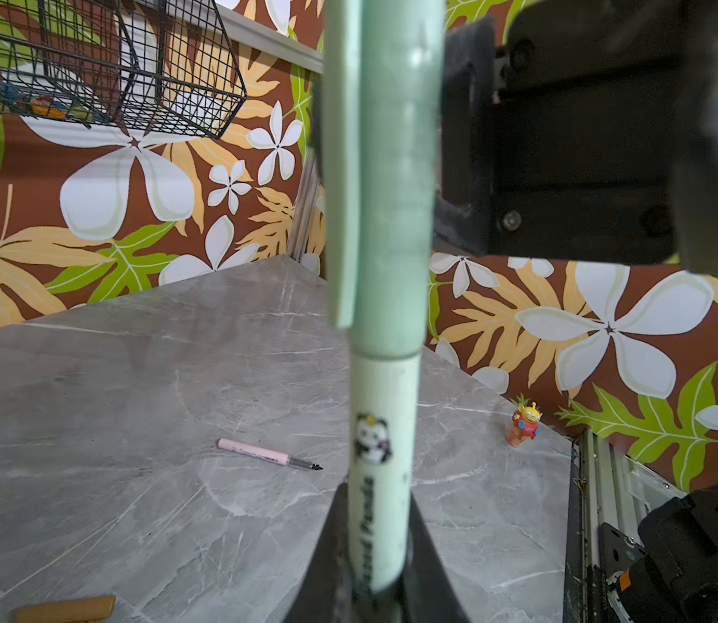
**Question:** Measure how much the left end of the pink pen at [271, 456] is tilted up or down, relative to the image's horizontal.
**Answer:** 15 degrees up

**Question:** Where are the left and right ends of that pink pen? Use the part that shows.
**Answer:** [217, 442] and [322, 469]

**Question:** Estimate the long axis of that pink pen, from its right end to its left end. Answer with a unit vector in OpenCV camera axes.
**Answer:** (-0.95, -0.30, -0.12)

